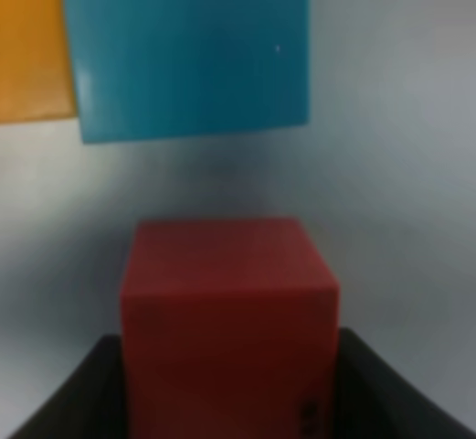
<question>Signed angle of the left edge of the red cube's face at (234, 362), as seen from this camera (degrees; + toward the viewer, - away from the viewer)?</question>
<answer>8</answer>
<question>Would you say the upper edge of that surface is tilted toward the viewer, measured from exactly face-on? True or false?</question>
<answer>true</answer>
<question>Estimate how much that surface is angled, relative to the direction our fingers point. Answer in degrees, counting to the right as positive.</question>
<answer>2</answer>
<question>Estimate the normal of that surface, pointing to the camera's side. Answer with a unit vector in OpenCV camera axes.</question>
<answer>x=0.14, y=0.26, z=-0.96</answer>
